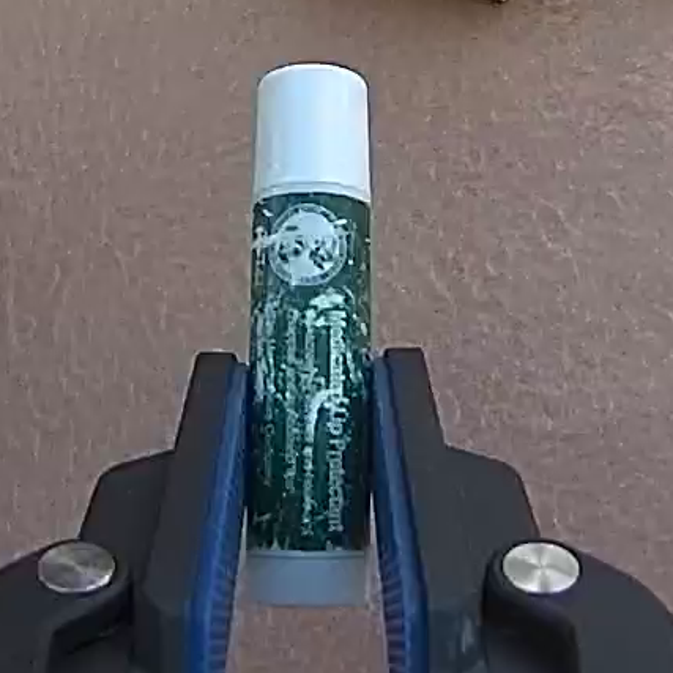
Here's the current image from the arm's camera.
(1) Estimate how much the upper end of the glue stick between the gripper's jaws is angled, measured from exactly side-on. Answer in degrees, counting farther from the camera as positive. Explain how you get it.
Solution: Ends: upper column 311, row 65; lower column 310, row 604
Axis, lower to upper (right, down, forward): [-0.01, -0.95, 0.31]
Result: 20
